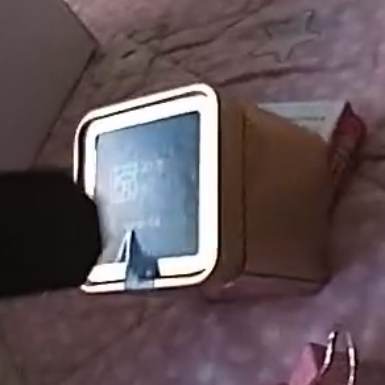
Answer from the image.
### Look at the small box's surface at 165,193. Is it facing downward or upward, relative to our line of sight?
Up.

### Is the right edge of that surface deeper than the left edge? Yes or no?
No.

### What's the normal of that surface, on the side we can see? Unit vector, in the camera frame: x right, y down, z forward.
x=-0.64, y=-0.13, z=-0.76

